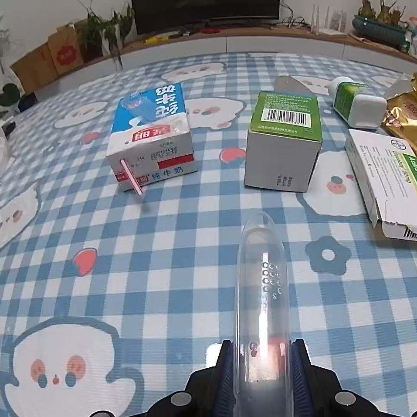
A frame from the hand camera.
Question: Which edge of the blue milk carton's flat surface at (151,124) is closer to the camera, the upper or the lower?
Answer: Lower.

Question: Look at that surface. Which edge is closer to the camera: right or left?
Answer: Right.

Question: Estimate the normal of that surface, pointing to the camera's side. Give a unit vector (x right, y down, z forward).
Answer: x=-0.14, y=-0.64, z=-0.76

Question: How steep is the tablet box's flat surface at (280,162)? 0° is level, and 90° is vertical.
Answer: 88 degrees.

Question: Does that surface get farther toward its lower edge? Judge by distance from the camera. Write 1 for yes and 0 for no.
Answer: 1

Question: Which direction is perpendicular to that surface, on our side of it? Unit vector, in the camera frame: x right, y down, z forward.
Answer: x=-0.19, y=0.73, z=-0.65

